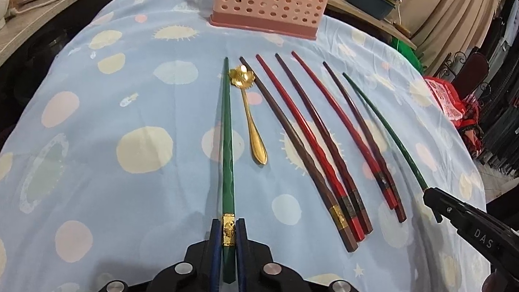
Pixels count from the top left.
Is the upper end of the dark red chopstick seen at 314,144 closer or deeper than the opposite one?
deeper
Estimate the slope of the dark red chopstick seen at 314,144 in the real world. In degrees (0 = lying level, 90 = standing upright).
0 deg
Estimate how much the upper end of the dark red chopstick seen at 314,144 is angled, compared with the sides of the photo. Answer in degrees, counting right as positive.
-29
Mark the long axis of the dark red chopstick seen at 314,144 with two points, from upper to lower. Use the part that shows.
256,54 and 361,241
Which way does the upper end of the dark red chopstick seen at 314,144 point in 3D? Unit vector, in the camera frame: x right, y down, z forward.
(-0.35, -0.79, 0.50)
